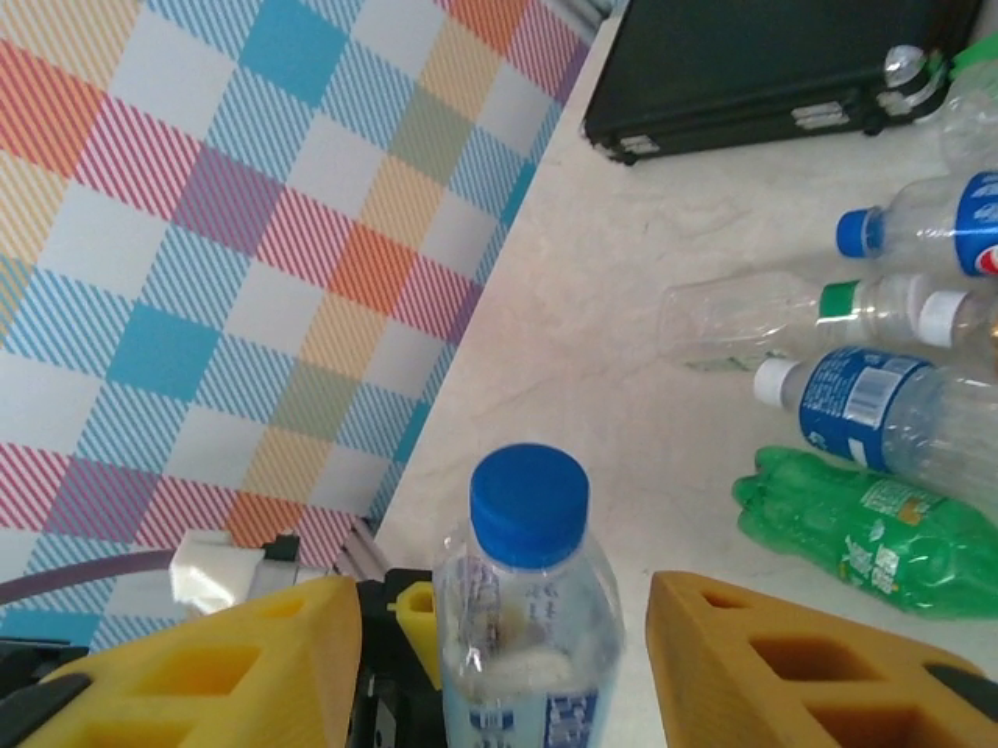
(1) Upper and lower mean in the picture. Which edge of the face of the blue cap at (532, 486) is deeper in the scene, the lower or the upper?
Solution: the upper edge
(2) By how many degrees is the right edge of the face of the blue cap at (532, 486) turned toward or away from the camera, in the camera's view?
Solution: away from the camera by 3°
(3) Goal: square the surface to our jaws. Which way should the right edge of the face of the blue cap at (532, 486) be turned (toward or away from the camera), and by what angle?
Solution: turn it toward the camera by 1°
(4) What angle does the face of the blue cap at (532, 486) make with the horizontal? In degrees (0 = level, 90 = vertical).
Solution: 51°
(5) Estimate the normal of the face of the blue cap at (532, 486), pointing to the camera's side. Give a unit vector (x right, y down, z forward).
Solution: [0.00, -0.74, -0.67]
